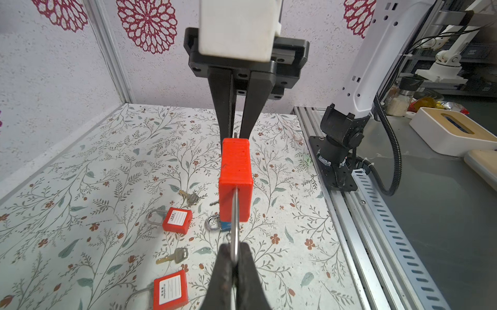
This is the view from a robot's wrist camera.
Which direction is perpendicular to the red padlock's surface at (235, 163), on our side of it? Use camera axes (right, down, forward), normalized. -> x=0.06, y=-0.75, z=-0.65
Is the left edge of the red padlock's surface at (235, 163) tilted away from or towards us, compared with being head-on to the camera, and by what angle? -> 1 deg towards us
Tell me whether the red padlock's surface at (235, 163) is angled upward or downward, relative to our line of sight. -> Upward
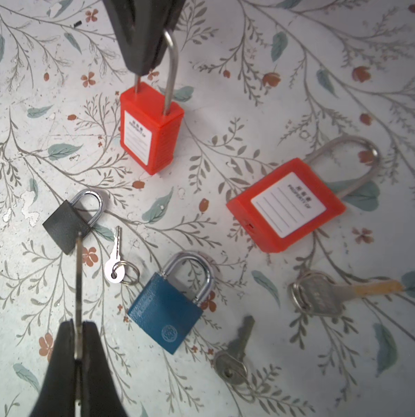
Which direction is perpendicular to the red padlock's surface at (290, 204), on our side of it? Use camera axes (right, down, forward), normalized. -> x=0.24, y=-0.14, z=-0.96
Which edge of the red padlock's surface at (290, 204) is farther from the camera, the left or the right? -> The right edge
